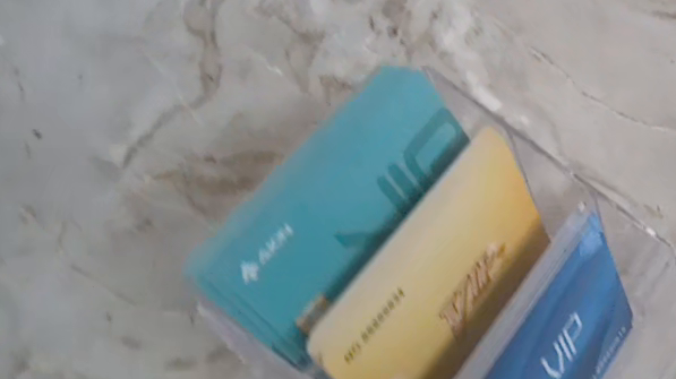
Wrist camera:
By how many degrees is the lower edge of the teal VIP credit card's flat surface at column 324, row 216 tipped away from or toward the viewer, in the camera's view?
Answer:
Toward the viewer by 4°
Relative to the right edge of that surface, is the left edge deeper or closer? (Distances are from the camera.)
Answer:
Closer
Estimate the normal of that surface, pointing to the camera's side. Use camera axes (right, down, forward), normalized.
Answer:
x=0.43, y=-0.09, z=-0.90
